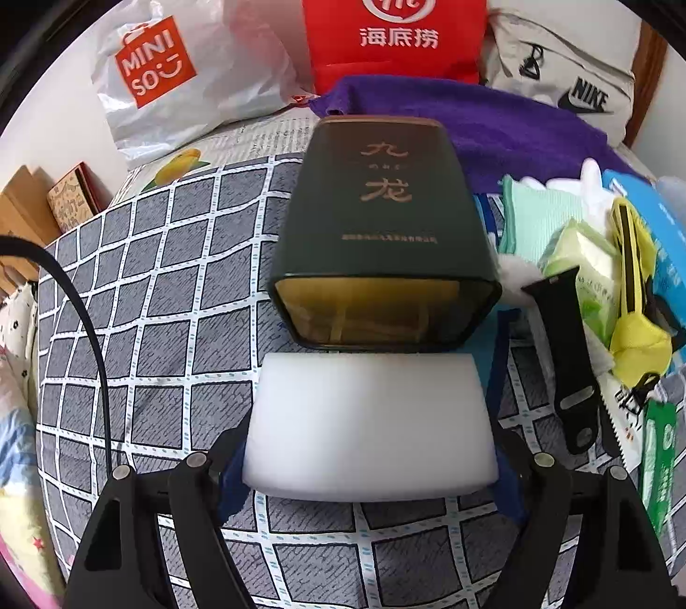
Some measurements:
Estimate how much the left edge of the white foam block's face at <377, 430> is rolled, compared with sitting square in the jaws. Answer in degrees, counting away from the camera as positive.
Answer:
-2
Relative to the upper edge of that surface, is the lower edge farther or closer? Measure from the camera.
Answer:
closer
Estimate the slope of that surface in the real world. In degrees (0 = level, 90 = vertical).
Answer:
12°
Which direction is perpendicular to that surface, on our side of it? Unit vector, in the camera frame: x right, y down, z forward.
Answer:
(-0.02, -0.65, -0.76)
